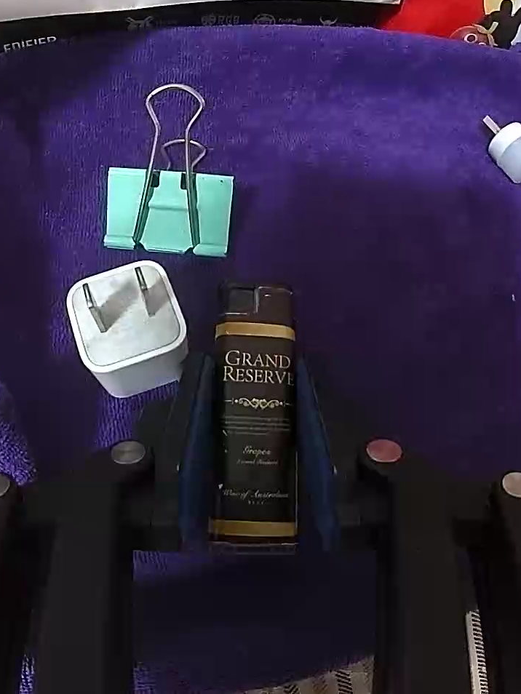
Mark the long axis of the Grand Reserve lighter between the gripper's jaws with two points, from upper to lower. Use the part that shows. 251,284 and 257,543
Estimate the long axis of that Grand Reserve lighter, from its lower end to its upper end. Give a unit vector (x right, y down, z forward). x=-0.03, y=-0.94, z=0.35
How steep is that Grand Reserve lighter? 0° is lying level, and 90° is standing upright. 2 degrees
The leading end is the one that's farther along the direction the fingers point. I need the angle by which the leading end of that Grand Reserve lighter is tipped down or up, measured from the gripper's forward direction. 42 degrees up
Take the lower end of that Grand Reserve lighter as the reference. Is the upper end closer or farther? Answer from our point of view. farther
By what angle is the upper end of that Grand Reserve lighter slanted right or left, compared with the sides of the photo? 1 degree left
